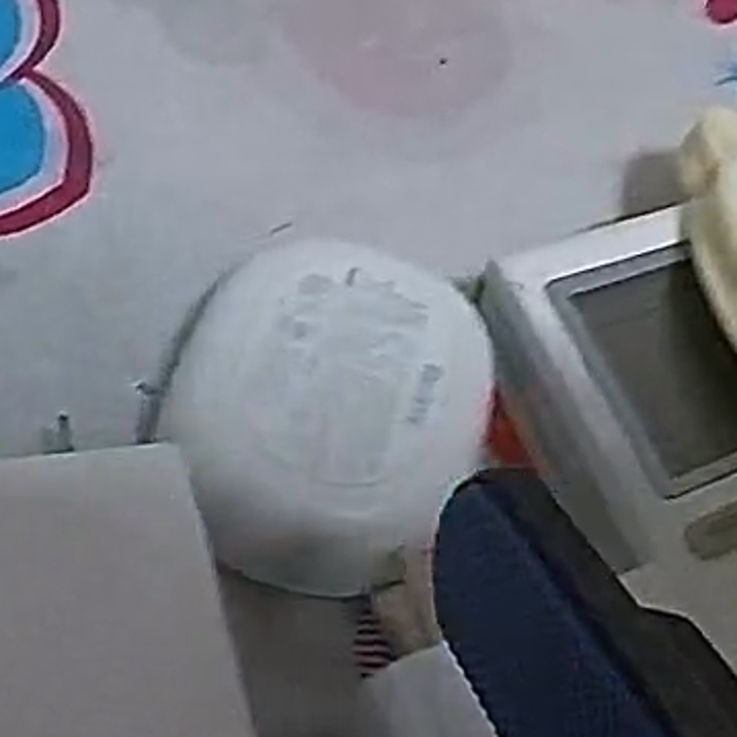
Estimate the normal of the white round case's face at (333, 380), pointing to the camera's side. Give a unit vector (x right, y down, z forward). x=0.19, y=-0.54, z=-0.82
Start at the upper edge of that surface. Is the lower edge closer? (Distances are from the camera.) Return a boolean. true
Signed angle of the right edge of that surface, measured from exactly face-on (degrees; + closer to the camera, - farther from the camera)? -12
